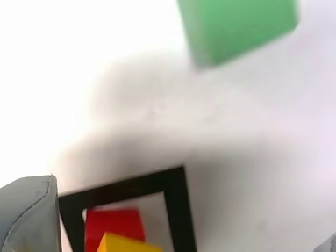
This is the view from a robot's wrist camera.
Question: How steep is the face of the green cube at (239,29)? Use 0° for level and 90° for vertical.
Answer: 3°

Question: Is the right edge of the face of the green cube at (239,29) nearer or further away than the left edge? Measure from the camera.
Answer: further away

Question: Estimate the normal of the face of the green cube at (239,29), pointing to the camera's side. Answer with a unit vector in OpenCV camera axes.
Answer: (0.15, 0.27, -0.95)

